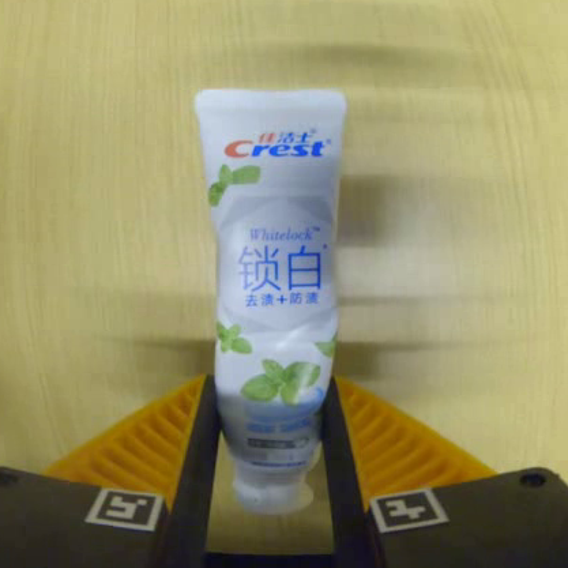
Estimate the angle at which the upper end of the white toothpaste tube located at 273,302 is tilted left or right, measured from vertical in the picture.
1° right.
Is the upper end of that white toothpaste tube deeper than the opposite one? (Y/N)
N
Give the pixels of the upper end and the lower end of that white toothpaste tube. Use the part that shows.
276,89 and 267,512
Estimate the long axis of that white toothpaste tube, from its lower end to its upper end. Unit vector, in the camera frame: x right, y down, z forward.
x=0.02, y=-0.98, z=-0.21
